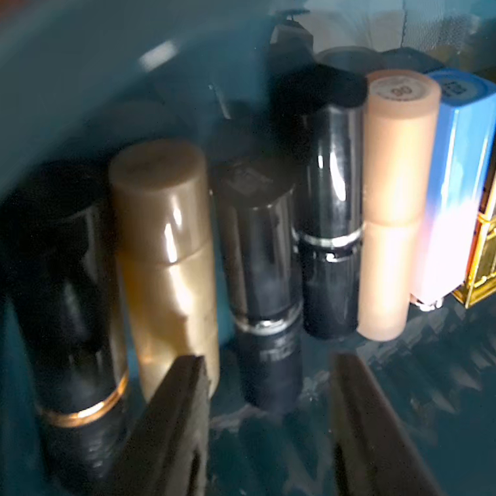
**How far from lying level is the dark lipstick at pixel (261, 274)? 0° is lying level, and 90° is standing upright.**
3 degrees.

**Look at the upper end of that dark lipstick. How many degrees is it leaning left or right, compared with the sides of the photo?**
Left by 6 degrees.

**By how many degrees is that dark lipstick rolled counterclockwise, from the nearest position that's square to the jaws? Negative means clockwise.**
4

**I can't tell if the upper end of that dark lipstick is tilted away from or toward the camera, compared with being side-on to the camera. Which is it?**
Toward.

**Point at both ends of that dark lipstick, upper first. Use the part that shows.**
(249, 154) and (276, 414)

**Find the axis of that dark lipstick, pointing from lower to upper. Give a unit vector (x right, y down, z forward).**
(-0.10, -0.76, -0.64)

